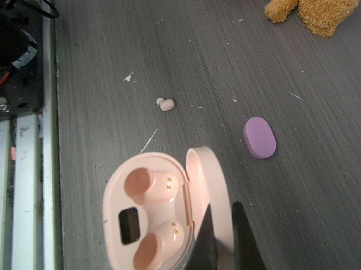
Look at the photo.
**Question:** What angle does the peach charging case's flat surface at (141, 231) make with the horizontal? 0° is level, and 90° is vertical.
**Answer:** 24 degrees

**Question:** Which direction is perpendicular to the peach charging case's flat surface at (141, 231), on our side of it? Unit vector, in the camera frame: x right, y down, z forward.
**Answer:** [0.25, 0.02, -0.97]

